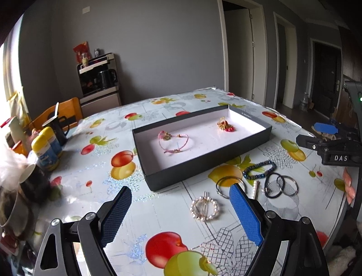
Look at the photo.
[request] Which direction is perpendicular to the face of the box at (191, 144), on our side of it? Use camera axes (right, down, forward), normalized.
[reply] x=-0.10, y=-0.84, z=-0.54
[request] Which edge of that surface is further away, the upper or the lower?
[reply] upper
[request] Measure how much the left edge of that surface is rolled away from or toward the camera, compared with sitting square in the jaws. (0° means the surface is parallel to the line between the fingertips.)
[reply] away by 6°
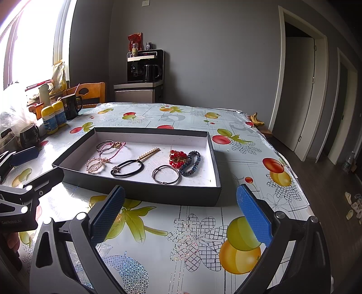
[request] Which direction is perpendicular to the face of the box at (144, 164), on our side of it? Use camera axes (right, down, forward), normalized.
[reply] x=0.04, y=-0.85, z=-0.52
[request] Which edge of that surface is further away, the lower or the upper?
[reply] upper
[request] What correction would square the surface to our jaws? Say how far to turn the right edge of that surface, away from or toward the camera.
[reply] turn it toward the camera by 2°
